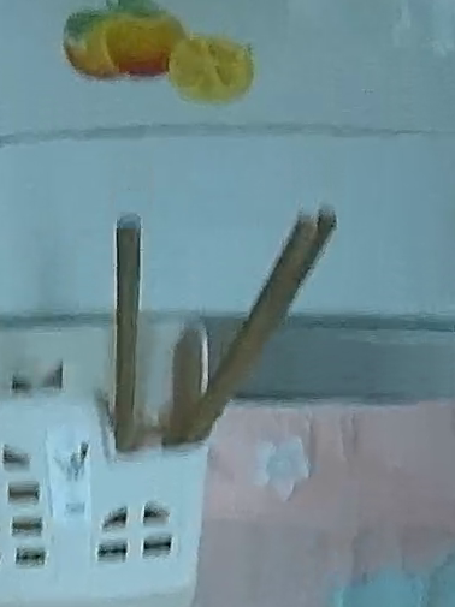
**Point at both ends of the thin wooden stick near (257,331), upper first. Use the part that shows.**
(327,207) and (181,452)

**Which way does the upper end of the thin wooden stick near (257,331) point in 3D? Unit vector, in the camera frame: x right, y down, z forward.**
[0.37, -0.68, -0.63]

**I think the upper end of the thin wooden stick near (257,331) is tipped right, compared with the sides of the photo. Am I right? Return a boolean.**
true

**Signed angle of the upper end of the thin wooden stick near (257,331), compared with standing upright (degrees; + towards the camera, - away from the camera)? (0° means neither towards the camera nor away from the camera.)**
20

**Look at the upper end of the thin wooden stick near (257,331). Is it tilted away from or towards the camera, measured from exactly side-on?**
towards the camera

